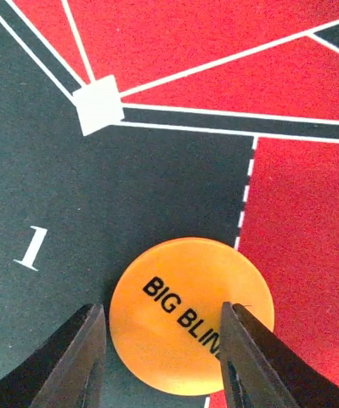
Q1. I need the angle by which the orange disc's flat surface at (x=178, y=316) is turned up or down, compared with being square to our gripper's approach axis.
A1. 17 deg up

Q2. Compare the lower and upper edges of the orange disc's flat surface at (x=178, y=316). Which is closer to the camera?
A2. the upper edge

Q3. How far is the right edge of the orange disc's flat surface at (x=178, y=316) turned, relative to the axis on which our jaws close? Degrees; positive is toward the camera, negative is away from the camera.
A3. -1

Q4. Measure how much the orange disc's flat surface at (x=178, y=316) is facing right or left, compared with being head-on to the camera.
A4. 4 deg right

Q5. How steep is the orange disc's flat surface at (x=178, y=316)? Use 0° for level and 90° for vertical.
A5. 0 deg

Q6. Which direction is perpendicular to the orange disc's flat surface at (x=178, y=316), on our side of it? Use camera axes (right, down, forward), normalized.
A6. [0.03, 0.13, -0.99]

